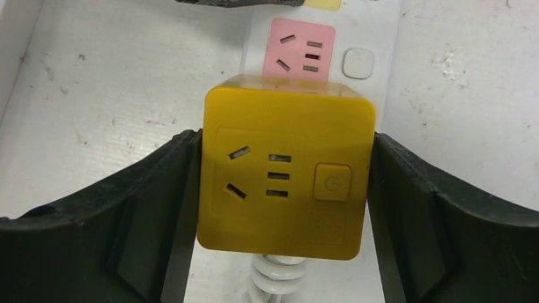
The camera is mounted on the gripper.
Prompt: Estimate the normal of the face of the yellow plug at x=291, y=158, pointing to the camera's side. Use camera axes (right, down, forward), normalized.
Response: (-0.05, 0.24, -0.97)

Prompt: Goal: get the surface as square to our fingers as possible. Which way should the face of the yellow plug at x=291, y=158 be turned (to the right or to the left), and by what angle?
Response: Turn it right by 1 degree

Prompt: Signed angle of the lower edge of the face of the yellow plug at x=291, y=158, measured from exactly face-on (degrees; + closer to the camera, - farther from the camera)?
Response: -15

